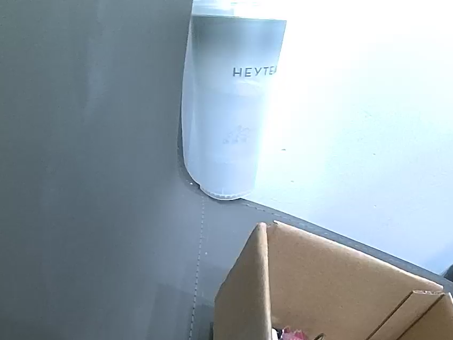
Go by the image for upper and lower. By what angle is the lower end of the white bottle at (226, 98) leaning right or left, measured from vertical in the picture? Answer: 6 deg left
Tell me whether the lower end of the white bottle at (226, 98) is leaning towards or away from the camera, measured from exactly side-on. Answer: away
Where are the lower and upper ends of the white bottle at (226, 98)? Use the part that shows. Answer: (217, 200) and (238, 0)
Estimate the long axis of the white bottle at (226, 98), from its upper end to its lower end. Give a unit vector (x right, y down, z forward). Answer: [-0.06, 0.86, 0.51]
